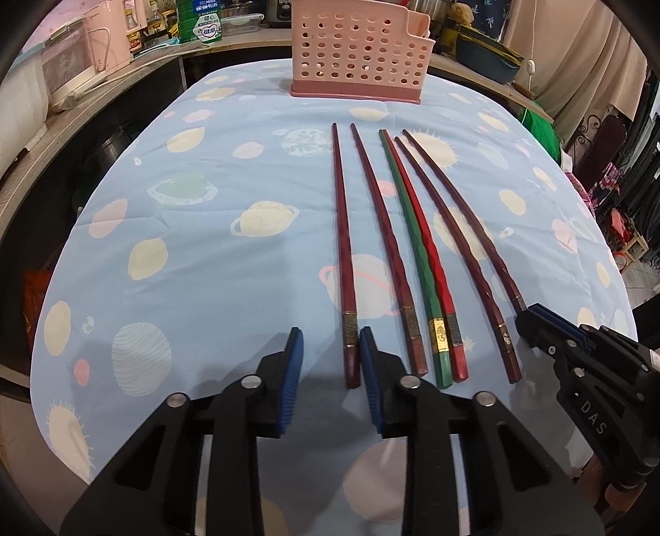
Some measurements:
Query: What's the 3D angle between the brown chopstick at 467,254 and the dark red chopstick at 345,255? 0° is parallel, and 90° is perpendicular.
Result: 10 deg
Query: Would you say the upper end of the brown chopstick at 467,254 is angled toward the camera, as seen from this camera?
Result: No
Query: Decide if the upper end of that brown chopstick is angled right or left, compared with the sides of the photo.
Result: Left
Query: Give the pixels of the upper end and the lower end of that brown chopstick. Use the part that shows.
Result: 395,137 and 516,382
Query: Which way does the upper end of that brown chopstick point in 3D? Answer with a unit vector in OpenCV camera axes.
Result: (-0.20, -0.85, 0.48)
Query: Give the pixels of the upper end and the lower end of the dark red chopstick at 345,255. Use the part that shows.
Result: 334,123 and 353,388
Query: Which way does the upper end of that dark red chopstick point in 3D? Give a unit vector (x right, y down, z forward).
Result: (-0.03, -0.87, 0.49)
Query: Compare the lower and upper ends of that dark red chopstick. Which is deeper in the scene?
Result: Upper
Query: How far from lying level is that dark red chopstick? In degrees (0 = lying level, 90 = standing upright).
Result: 0 deg
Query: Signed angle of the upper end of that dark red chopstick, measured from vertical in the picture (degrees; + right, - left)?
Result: -4
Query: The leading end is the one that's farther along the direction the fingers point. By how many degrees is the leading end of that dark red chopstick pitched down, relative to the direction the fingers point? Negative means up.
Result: -45
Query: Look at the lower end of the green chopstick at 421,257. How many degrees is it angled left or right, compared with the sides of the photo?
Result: Right by 14 deg
